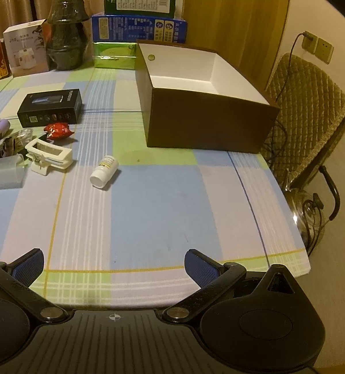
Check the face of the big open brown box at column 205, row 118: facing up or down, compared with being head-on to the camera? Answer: Down.
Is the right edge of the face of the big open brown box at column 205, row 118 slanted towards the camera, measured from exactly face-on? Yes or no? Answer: No.
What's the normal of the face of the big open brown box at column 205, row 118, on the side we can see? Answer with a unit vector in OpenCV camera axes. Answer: x=0.15, y=0.78, z=-0.60
